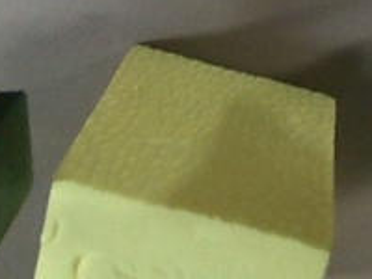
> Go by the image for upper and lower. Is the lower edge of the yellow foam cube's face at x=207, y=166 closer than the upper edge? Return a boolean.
true
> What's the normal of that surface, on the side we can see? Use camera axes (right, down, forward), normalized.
[0.15, -0.74, -0.65]
